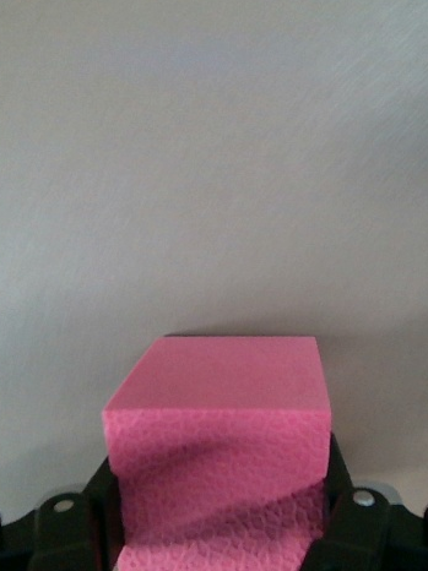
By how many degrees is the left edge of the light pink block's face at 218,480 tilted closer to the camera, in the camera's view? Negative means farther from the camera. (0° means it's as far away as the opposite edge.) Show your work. Normal (right, down, forward): x=-0.13, y=0.22, z=-0.97
Result: -8
